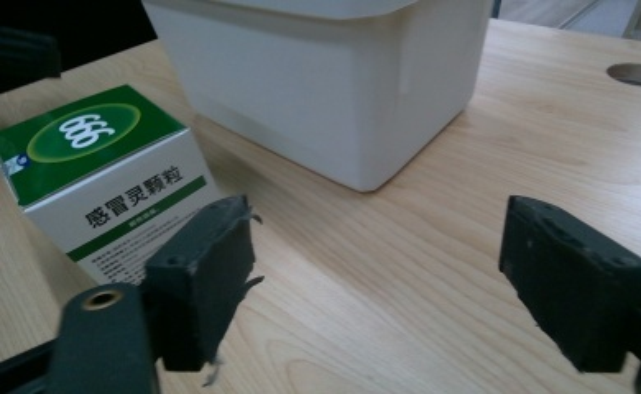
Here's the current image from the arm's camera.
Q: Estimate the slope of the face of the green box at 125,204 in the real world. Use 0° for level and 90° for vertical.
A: 82°.
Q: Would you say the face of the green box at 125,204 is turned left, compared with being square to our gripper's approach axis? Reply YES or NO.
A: NO
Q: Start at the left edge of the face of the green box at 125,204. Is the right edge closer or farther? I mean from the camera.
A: Farther.
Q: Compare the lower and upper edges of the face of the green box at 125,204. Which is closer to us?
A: Upper.
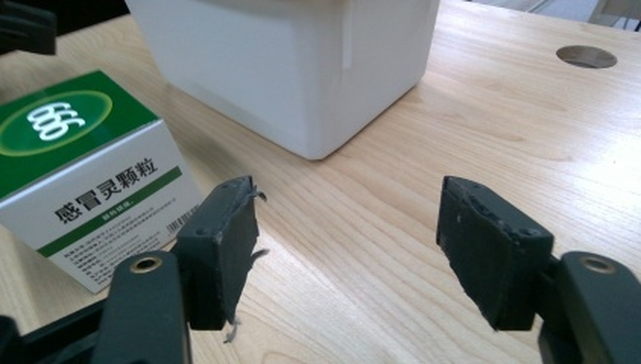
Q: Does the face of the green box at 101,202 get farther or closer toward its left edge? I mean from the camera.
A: Closer.
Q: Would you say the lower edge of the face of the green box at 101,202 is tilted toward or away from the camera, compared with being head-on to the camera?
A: Away.
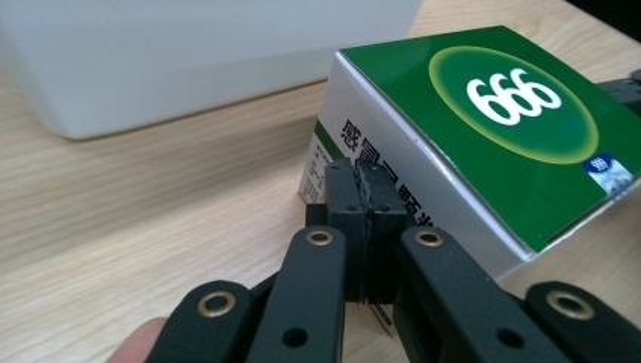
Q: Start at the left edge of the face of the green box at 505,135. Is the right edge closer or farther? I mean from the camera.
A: Farther.
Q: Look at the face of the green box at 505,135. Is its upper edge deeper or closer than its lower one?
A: Deeper.
